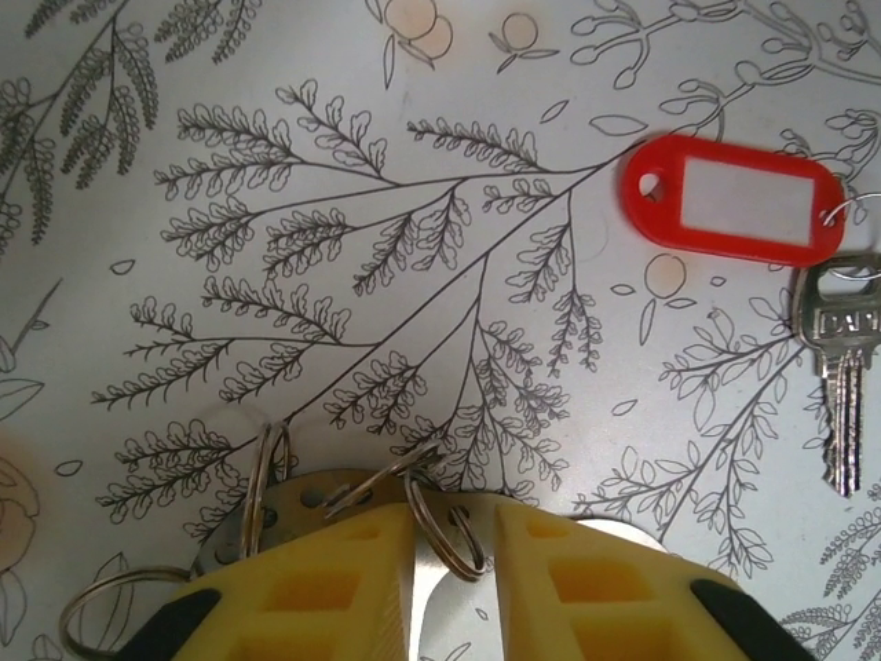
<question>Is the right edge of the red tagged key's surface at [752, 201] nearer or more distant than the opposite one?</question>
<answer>more distant</answer>
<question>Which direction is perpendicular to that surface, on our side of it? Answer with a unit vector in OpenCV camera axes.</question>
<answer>(0.13, -0.01, -0.99)</answer>
